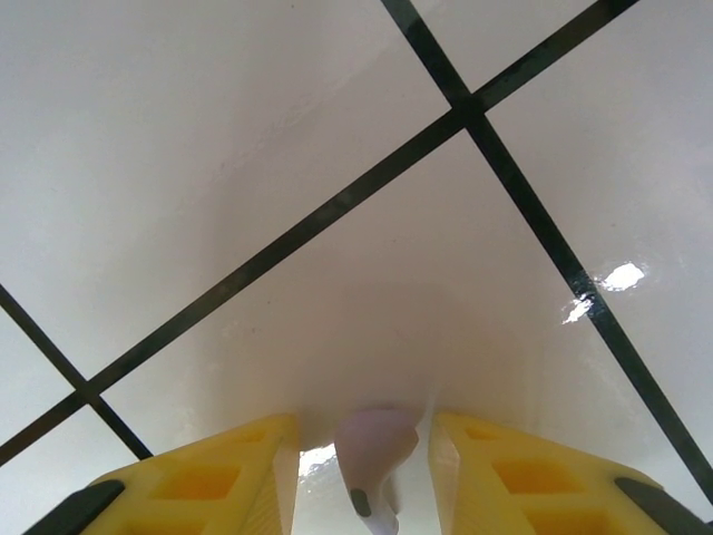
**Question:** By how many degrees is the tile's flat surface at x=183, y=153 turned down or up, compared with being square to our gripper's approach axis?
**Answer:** up by 12 deg

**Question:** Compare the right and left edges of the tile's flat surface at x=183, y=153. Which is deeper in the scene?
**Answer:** left

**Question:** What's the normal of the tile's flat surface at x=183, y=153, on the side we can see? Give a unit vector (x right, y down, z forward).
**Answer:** x=-0.10, y=0.23, z=-0.97

